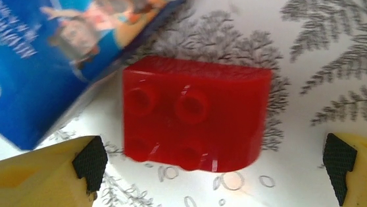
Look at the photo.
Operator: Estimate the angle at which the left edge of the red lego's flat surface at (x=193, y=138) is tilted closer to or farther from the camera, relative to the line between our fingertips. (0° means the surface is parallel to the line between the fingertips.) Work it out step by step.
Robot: Normal (right, down, forward): x=-0.13, y=0.40, z=-0.91
Line between the fingertips: x=0.99, y=-0.01, z=-0.11
Result: 2 deg farther
